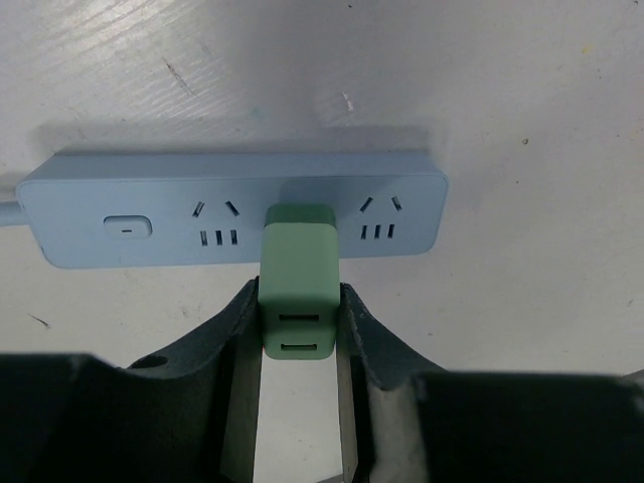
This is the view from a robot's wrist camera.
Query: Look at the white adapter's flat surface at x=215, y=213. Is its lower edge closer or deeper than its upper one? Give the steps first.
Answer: Normal (right, down, forward): [0.13, 0.58, -0.80]
Result: deeper
